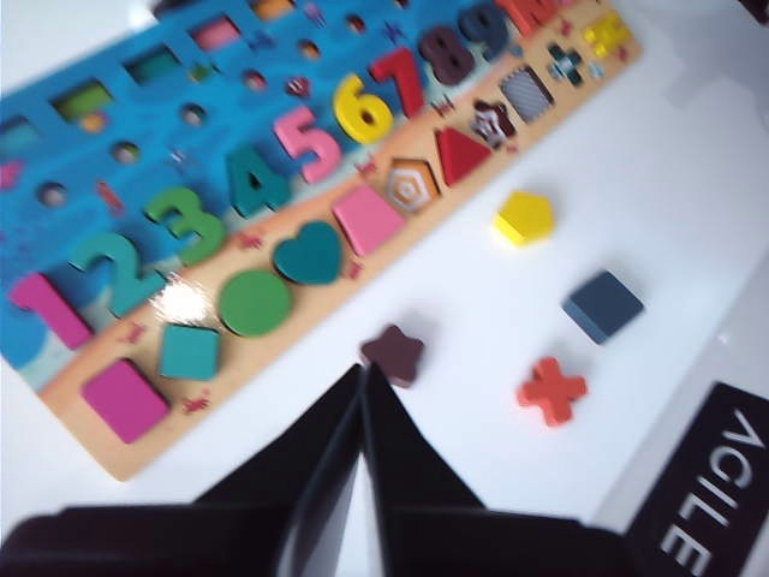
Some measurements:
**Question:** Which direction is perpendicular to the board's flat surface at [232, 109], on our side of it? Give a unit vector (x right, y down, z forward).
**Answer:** (0.30, -0.22, -0.93)

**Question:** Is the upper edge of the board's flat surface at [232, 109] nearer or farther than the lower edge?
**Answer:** farther

